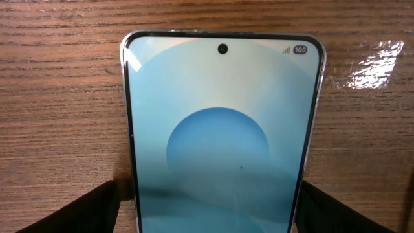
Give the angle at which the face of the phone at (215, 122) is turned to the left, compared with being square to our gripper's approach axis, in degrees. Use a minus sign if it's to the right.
-1
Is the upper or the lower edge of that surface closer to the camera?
Upper.
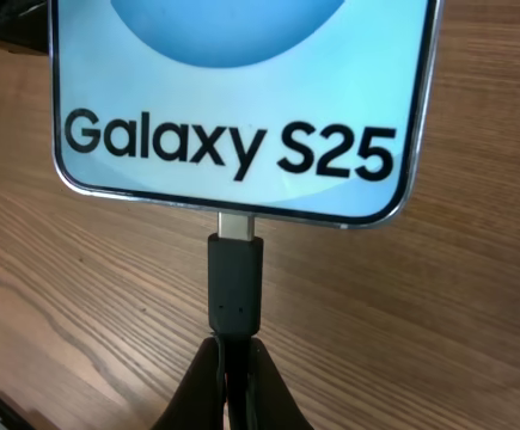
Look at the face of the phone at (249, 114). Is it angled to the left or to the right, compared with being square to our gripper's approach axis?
Left.
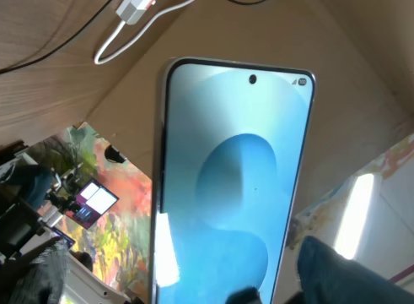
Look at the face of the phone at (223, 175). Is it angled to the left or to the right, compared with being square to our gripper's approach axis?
Right.
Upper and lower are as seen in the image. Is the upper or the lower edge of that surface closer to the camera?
Upper.
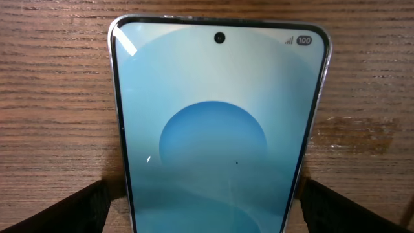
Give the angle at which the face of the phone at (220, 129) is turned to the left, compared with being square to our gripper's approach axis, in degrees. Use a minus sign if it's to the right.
-1
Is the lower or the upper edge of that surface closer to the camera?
Upper.
